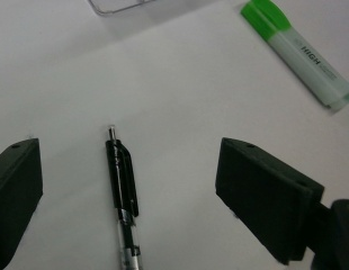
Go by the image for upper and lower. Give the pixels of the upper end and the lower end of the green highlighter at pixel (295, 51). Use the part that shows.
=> (248, 2) and (346, 105)
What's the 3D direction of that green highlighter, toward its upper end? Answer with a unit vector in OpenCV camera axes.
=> x=-0.55, y=-0.83, z=0.11
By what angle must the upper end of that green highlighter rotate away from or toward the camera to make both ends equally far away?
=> turn it toward the camera by 7 deg
